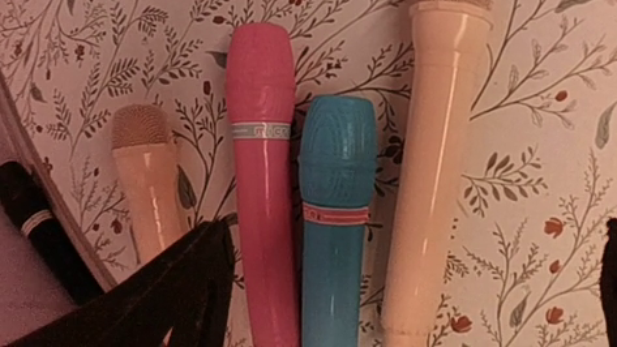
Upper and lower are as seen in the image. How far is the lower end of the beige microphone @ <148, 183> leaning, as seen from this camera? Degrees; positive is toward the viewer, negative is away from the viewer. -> -6
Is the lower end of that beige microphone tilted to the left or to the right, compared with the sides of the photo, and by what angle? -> right by 9°
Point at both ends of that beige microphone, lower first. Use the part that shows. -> <164, 261> and <138, 104>
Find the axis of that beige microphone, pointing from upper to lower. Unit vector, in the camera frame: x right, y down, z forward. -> (0.15, 0.98, 0.12)
